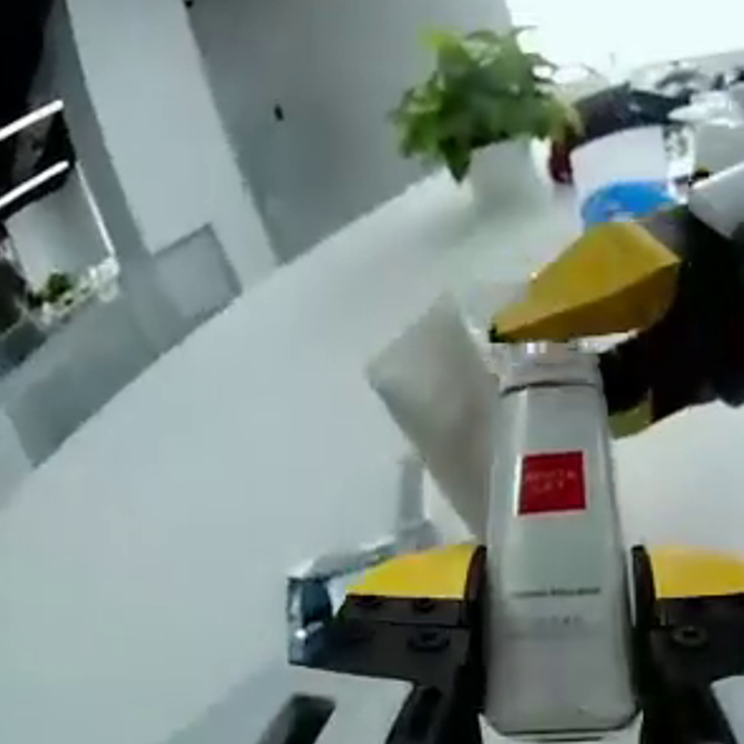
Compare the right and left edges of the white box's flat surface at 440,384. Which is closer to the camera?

left

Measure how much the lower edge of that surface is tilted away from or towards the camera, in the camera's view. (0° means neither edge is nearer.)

towards by 10°

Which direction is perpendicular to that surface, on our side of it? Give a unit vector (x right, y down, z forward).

x=0.64, y=-0.13, z=-0.76

